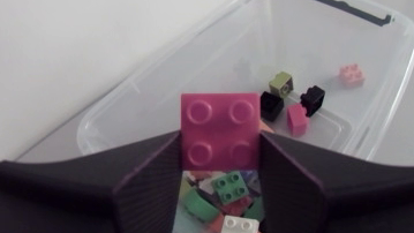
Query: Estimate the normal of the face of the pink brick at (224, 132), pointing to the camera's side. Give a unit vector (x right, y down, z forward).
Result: (-0.04, 0.05, -1.00)
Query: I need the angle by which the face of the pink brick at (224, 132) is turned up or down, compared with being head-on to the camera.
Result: down by 6°
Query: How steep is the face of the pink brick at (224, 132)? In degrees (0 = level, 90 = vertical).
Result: 36°
